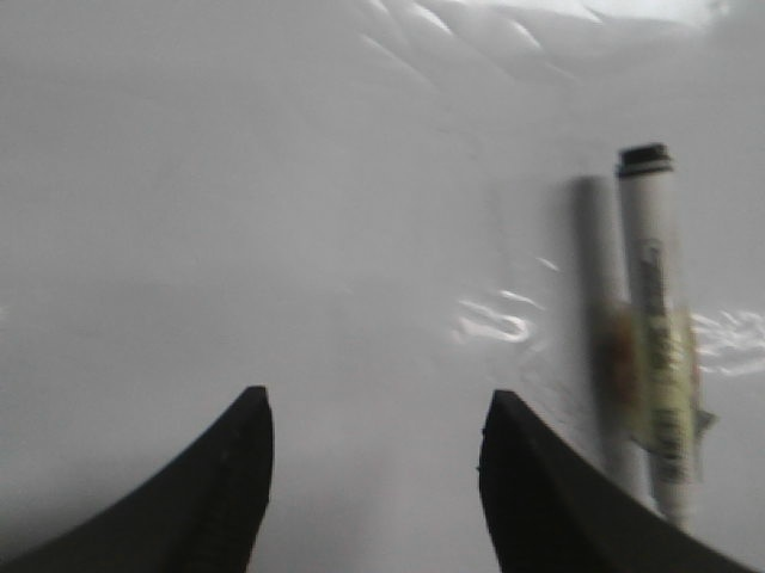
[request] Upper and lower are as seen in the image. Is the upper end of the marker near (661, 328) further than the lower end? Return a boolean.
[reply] False
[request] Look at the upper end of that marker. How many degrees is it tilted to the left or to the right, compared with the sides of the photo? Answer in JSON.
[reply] {"direction": "left", "degrees": 6}
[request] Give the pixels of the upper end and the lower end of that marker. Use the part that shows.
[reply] (644, 145) and (681, 528)
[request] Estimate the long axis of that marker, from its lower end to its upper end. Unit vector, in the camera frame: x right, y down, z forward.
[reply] x=-0.14, y=-0.98, z=-0.14
